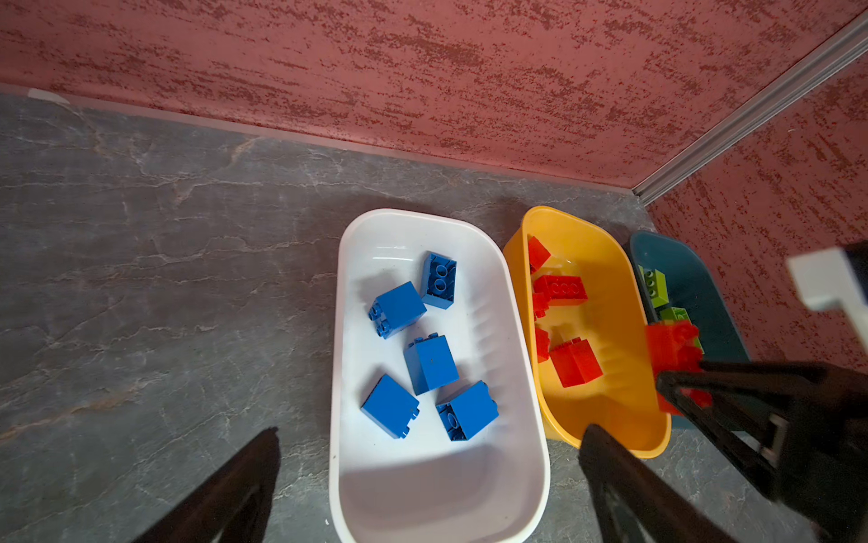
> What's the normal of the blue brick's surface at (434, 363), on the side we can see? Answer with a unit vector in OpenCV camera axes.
[0.38, -0.44, -0.81]
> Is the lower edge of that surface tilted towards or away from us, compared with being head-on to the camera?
towards us
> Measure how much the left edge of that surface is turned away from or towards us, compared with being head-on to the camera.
23 degrees towards us
